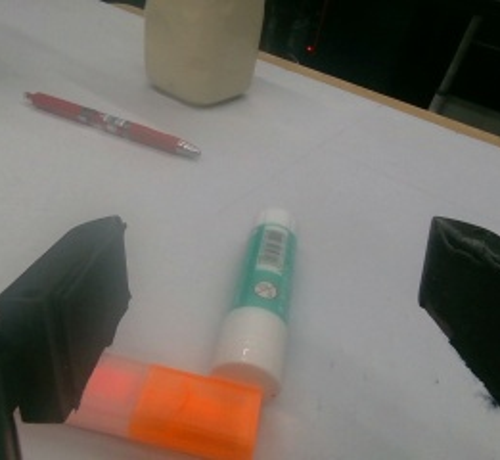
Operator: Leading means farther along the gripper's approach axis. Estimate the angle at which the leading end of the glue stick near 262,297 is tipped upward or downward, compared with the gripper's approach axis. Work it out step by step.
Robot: Ends: upper 279,209; lower 244,390
Axis, lower to upper (right, down, forward): (0.16, -0.60, 0.78)
Fingers: (-0.03, -0.31, 0.95)
Result: 20° up
